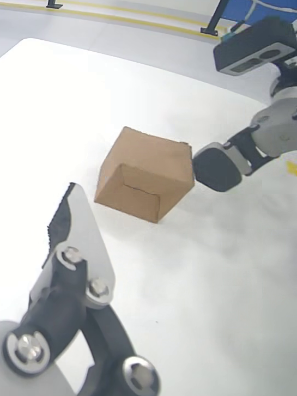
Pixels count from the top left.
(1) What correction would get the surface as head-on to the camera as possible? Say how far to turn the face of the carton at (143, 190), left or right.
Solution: turn it 3 degrees right
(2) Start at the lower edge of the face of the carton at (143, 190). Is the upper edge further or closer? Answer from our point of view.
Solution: closer
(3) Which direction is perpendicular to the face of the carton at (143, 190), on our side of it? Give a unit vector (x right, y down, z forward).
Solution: x=-0.04, y=0.70, z=-0.71
